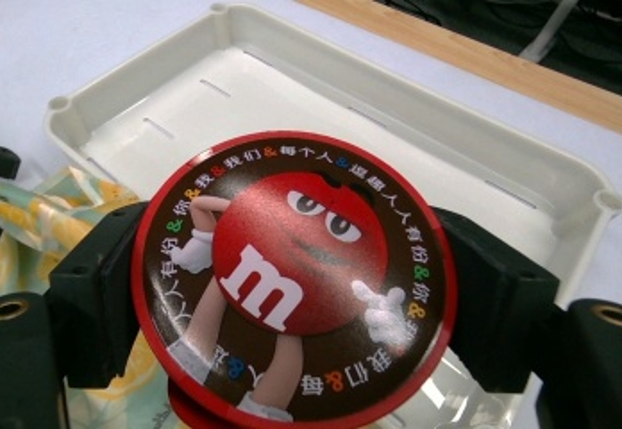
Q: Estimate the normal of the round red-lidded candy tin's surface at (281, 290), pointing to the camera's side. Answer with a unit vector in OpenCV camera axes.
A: (0.16, -0.45, -0.88)
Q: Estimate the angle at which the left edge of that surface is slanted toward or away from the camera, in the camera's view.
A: 6° toward
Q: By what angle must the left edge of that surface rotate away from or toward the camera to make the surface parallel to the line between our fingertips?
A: 0°
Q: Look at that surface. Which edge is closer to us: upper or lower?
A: Lower
